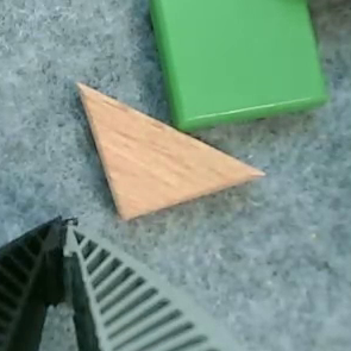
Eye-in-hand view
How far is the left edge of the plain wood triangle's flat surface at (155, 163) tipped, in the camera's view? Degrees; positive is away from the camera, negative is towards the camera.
-4
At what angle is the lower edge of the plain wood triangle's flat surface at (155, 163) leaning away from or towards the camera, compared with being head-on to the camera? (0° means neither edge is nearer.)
3 degrees towards the camera
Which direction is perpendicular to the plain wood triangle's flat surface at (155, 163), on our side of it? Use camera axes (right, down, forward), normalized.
(0.10, -0.03, -0.99)
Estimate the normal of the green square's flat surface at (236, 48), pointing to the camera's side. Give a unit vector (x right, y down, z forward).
(0.14, -0.05, -0.99)
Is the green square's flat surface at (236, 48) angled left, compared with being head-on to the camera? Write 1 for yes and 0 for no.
0
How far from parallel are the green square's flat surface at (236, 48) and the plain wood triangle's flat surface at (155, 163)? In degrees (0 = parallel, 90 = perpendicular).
3 degrees
